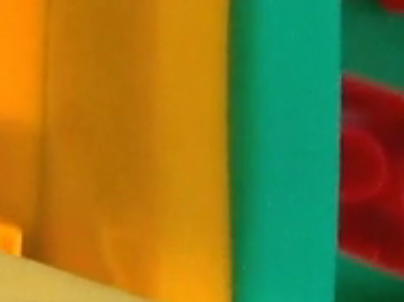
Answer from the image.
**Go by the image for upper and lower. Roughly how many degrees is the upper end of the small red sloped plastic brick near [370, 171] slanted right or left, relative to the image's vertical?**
4 degrees right

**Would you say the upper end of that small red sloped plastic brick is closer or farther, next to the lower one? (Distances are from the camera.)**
closer

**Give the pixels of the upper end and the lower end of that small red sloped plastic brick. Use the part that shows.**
[376, 79] and [364, 266]

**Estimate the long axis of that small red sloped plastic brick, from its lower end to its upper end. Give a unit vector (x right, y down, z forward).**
x=0.11, y=-0.98, z=-0.19

